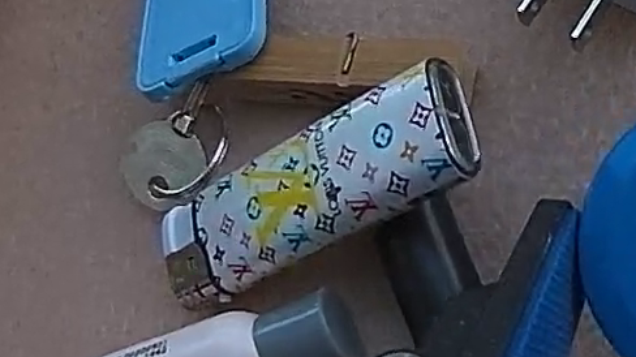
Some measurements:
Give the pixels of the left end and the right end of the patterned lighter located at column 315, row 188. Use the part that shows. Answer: column 163, row 274 and column 471, row 102
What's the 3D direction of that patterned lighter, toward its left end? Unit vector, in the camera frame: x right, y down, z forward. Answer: x=-0.70, y=0.39, z=0.60
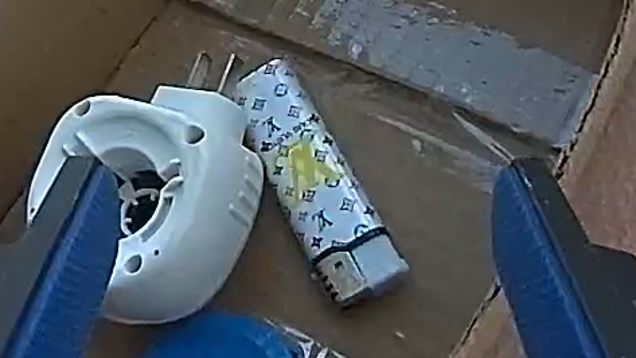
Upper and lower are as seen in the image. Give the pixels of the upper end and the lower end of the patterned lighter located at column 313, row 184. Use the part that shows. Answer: column 254, row 68 and column 374, row 299
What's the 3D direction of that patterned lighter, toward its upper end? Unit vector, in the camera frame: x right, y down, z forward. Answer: x=-0.42, y=-0.80, z=0.43
